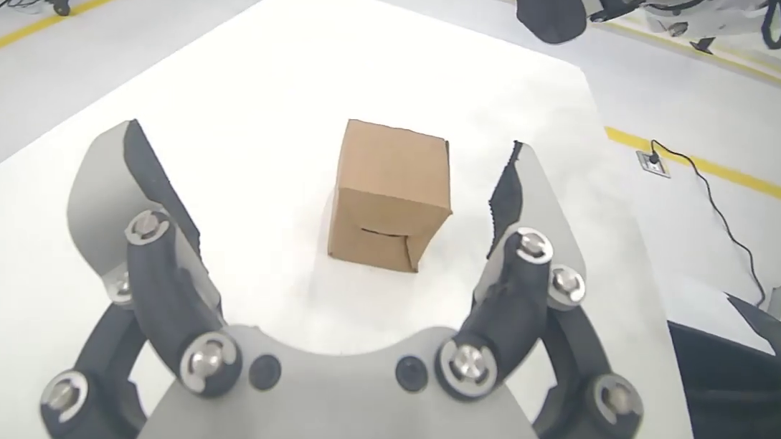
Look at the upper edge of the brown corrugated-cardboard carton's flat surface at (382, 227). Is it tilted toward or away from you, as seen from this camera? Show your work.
Normal (right, down, forward): x=-0.04, y=0.79, z=-0.62
Result: toward
